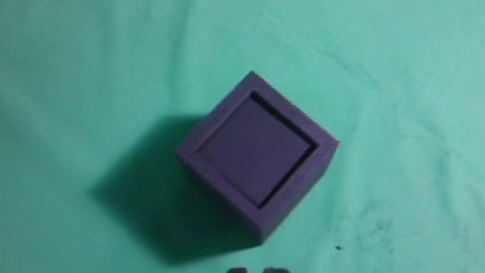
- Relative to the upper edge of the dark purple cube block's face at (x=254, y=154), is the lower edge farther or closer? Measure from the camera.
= Closer
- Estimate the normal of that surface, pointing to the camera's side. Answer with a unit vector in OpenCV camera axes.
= x=0.02, y=-0.37, z=-0.93
